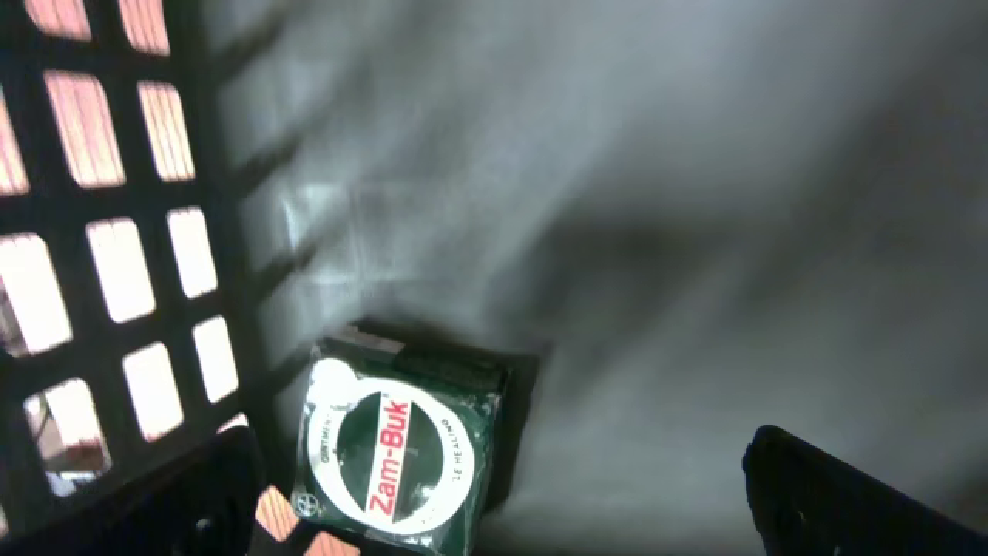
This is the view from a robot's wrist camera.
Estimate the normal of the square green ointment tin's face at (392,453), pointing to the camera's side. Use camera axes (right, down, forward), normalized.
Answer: (-0.15, 0.21, -0.97)
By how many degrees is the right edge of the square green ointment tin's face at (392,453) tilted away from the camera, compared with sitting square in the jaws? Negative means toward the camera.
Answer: -8
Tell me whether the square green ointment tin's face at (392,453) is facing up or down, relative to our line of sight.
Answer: Down
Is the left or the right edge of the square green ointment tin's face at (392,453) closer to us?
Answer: Right
